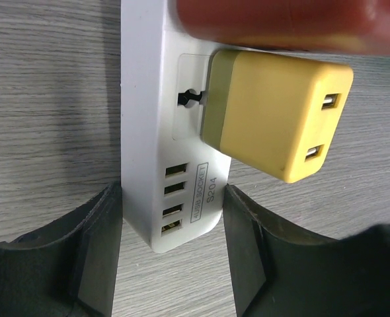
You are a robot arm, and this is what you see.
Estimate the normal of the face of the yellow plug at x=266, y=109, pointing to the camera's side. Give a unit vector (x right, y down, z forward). x=-0.70, y=0.19, z=-0.69
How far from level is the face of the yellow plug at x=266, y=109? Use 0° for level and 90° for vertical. 73 deg
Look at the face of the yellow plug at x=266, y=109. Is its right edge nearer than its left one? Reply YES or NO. YES
